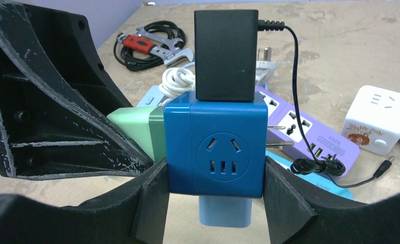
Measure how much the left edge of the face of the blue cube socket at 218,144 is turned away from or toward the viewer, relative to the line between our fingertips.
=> away from the viewer by 4°
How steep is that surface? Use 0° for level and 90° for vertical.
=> 47°
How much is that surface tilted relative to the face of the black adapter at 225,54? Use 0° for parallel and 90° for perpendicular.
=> 2°
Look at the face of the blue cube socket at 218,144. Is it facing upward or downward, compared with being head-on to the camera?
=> downward
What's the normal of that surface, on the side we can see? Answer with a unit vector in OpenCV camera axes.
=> (-0.15, 0.17, -0.97)
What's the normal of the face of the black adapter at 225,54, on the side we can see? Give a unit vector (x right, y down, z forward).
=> (-0.14, 0.21, -0.97)
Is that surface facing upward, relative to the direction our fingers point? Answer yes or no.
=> yes
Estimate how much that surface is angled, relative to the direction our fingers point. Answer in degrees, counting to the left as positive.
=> 4
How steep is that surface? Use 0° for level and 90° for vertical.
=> 49°
